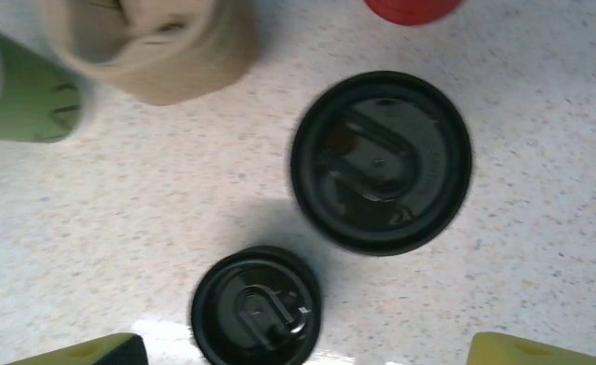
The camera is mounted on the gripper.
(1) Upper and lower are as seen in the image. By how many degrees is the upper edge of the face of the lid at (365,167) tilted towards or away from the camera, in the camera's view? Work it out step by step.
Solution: Normal (right, down, forward): [-0.13, -0.04, -0.99]
Result: 5° away
